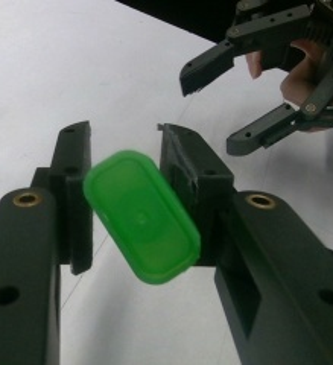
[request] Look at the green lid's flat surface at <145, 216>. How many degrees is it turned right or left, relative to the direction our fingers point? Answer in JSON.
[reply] {"direction": "left", "degrees": 4}
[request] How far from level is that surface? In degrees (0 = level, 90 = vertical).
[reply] 38°
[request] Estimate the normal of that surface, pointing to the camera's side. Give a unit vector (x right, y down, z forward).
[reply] (0.12, -0.09, -0.99)
